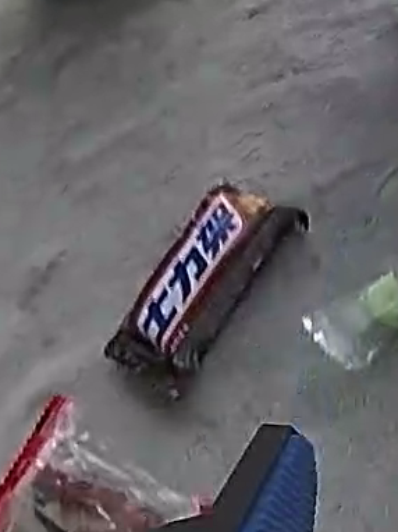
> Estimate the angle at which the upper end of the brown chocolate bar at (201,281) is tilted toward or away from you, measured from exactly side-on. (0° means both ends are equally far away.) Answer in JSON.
{"direction": "away", "degrees": 6}
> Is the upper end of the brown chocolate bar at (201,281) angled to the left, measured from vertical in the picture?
no
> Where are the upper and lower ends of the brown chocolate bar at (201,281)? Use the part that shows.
(267,182) and (138,382)
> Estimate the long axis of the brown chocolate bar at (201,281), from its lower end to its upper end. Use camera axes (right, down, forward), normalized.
(0.55, -0.82, 0.12)
